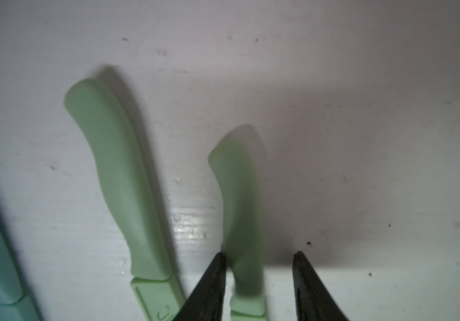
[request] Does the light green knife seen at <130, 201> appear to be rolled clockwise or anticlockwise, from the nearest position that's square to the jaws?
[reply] anticlockwise
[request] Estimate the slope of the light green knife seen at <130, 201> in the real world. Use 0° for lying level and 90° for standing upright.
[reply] 1 degree
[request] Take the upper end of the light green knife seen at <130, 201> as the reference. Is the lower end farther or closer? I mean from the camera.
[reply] farther
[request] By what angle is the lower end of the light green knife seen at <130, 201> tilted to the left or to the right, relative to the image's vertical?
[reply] right by 19 degrees
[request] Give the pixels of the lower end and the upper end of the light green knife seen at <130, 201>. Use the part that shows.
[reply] <170, 320> and <89, 79>
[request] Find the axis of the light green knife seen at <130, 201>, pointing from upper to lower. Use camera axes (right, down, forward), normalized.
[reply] x=0.18, y=0.95, z=0.24
